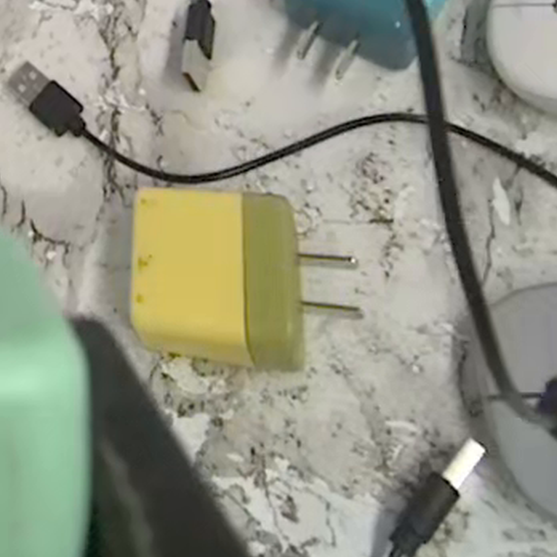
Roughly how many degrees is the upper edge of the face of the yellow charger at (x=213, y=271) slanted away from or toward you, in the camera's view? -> away from me by 21 degrees
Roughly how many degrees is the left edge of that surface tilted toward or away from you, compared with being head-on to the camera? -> away from me by 6 degrees
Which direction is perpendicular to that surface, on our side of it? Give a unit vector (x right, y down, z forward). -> x=-0.06, y=-0.35, z=-0.94
